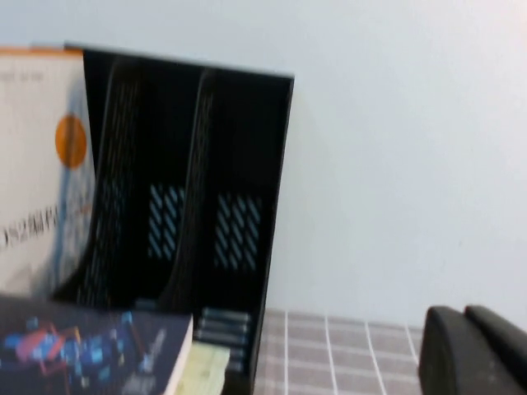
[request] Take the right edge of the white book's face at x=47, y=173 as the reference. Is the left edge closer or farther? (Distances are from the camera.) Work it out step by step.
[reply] Normal (right, down, forward): [0.98, 0.08, -0.18]
Result: Closer
